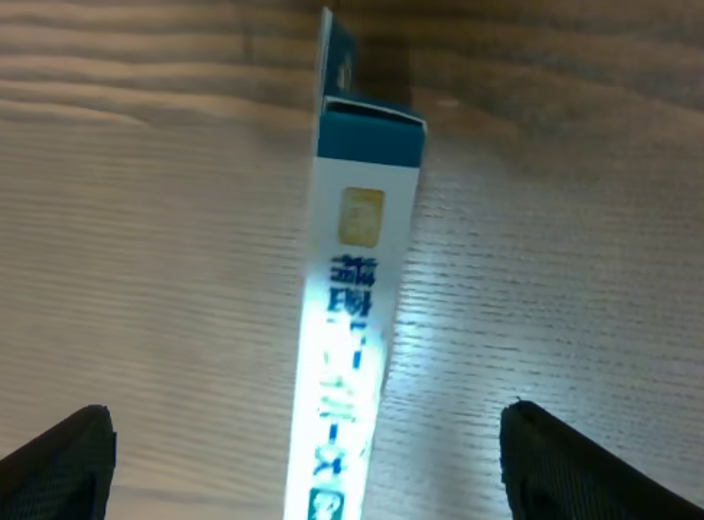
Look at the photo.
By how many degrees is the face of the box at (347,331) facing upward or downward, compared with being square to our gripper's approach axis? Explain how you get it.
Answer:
Normal (right, down, forward): x=-0.03, y=0.37, z=-0.93
Fingers: x=-0.05, y=-0.44, z=0.90
Result: 4° up
